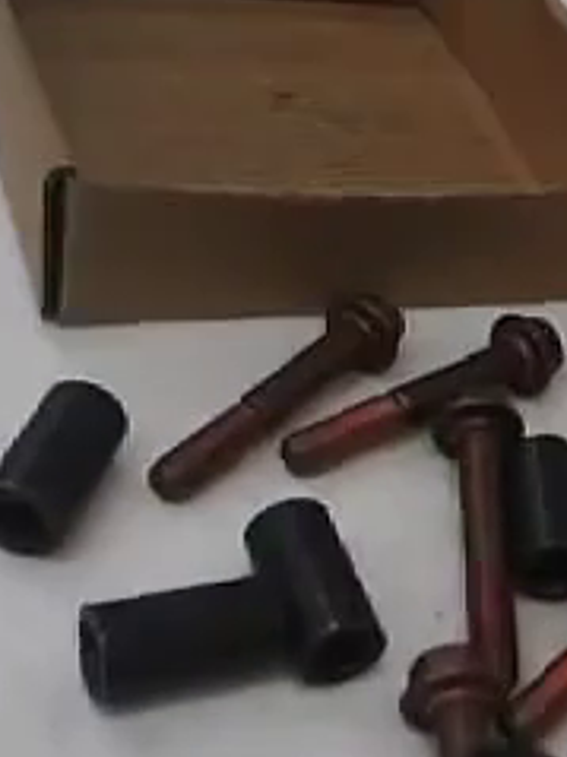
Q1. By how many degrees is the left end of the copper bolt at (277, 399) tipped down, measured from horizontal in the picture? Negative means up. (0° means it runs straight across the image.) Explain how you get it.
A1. Ends: left (156, 493); right (394, 307)
Result: 38

